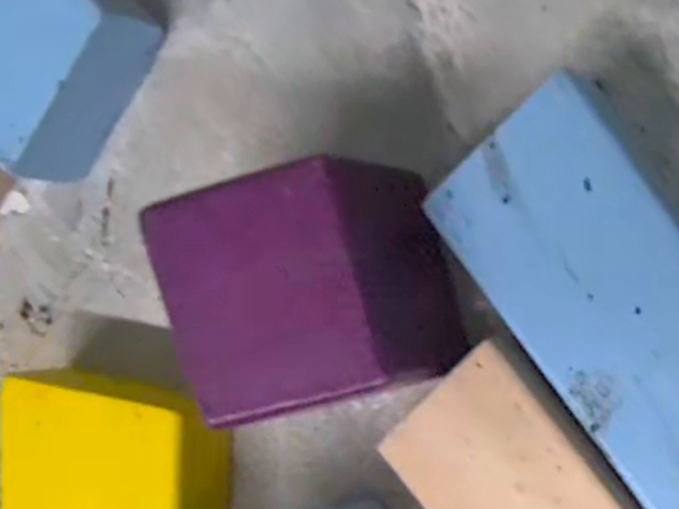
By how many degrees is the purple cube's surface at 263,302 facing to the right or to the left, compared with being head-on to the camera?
to the left by 29 deg
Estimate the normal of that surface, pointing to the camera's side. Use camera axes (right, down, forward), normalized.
x=-0.44, y=0.02, z=-0.90
